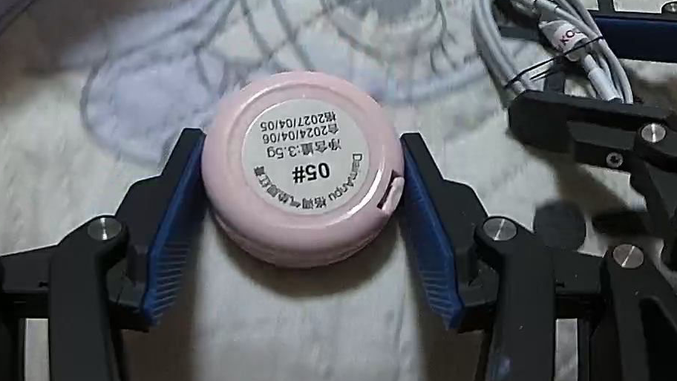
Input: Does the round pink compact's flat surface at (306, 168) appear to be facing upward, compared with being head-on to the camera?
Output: Yes
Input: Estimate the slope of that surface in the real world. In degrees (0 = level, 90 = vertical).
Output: 1 degree
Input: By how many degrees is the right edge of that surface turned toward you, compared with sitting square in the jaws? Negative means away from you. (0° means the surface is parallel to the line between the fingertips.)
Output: -4
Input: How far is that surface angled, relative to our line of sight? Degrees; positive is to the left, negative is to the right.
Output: -6
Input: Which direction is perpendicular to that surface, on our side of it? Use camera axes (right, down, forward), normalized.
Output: x=0.16, y=-0.25, z=-0.96
